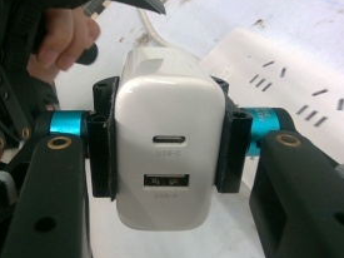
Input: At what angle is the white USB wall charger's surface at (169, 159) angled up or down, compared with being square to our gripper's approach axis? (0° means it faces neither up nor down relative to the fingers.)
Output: 2 degrees down.
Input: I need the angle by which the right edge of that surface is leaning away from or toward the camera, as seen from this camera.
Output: 5 degrees away from the camera.
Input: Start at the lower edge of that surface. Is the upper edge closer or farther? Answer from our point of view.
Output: Closer.
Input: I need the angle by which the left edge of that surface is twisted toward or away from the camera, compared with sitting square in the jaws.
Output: 2 degrees away from the camera.
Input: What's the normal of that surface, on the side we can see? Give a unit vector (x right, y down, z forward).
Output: x=0.09, y=0.39, z=-0.92
